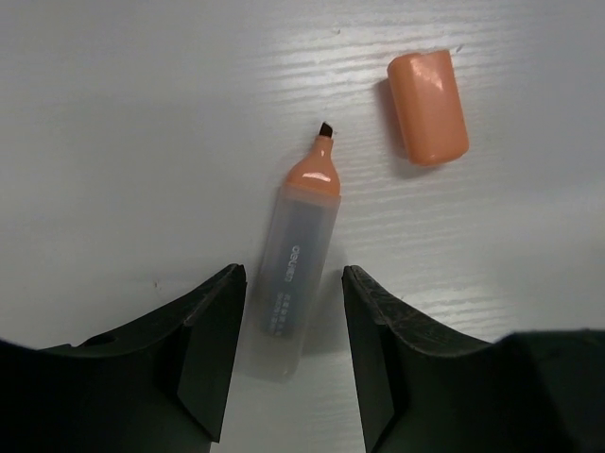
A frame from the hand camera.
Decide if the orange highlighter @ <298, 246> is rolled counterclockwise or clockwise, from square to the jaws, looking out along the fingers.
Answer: clockwise
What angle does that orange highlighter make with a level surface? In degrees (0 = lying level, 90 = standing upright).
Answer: 4°
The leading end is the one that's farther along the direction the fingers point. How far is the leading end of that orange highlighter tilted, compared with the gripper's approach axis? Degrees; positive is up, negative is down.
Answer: 48
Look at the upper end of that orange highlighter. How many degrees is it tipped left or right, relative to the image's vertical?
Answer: right by 12°
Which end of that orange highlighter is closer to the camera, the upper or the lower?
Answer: the upper end
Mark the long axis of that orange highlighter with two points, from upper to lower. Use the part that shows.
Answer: <325, 123> and <271, 371>
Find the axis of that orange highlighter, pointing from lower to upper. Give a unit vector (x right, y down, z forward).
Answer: (0.21, -0.97, -0.14)
